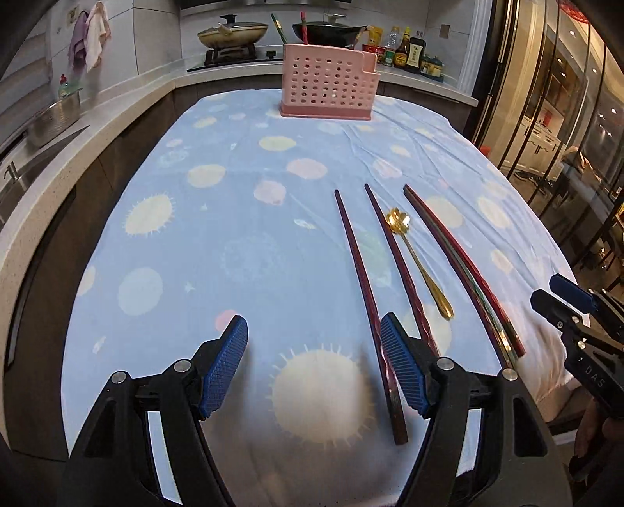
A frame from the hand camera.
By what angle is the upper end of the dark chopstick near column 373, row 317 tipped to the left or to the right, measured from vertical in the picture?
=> left by 14 degrees
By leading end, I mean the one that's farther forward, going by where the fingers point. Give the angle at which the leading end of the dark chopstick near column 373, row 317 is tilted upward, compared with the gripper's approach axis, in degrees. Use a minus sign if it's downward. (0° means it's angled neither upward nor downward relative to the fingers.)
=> 36
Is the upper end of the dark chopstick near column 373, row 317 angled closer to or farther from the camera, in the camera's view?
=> farther
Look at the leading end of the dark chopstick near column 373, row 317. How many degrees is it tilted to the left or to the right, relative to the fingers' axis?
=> left by 9 degrees
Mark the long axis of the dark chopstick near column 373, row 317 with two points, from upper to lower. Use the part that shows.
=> column 335, row 189 and column 400, row 444
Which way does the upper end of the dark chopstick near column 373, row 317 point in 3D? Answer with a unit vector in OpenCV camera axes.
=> [-0.12, -0.78, 0.61]
